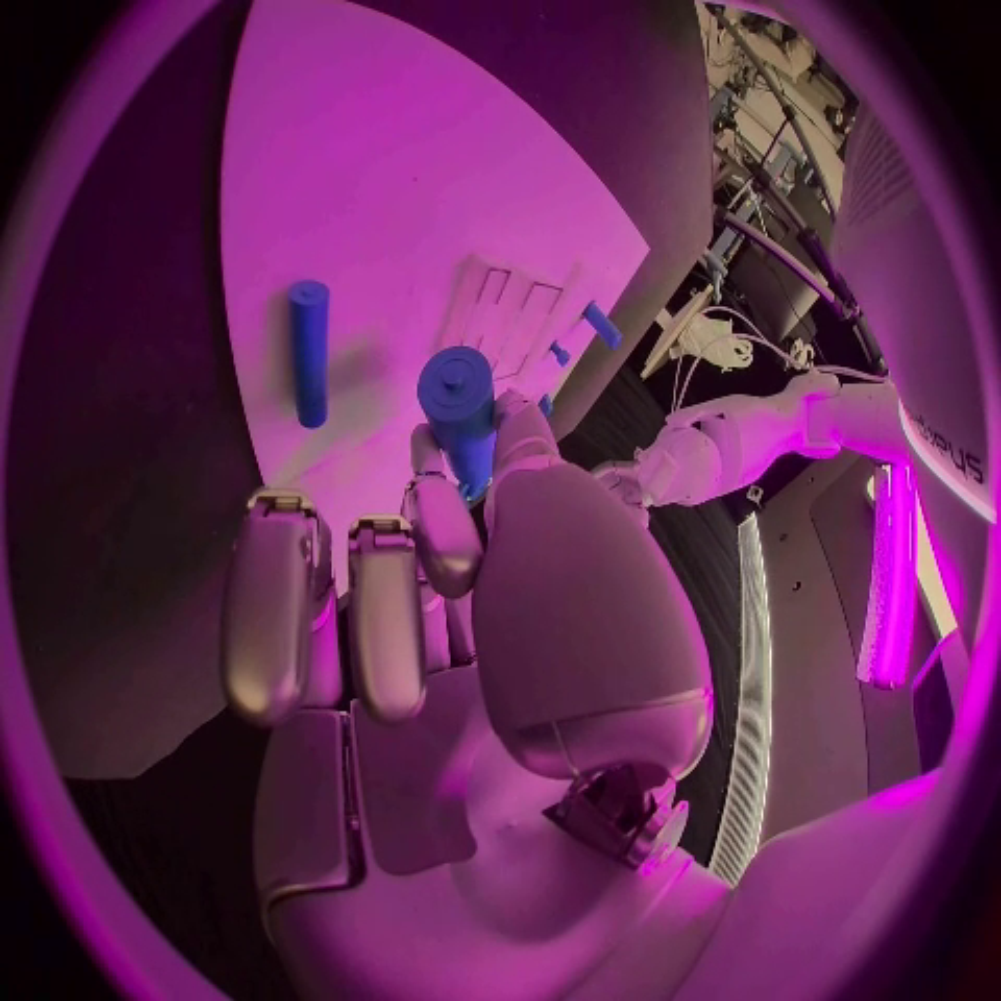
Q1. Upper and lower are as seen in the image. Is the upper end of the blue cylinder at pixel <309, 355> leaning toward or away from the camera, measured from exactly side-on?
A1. Toward.

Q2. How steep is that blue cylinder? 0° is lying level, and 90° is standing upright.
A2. 2°.

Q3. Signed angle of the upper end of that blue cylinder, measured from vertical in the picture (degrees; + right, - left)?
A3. -2

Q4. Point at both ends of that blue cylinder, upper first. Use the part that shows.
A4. <309, 280> and <314, 428>

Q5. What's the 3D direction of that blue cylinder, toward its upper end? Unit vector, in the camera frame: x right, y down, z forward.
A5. (0.41, -0.53, -0.74)

